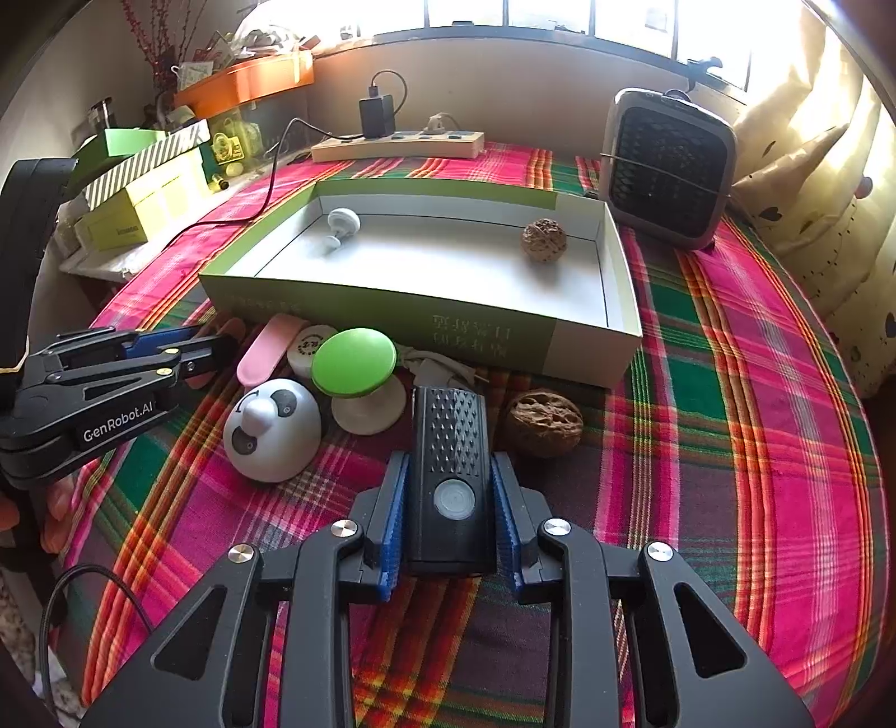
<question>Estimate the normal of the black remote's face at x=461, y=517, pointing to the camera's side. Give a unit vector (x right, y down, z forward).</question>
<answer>(0.15, -0.56, -0.82)</answer>
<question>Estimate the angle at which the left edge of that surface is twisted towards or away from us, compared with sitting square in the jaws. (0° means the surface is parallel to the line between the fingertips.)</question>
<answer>8° towards</answer>
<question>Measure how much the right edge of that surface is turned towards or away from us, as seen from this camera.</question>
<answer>11° away</answer>
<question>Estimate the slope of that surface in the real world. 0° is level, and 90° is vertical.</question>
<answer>12°</answer>
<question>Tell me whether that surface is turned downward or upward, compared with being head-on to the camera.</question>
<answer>up</answer>
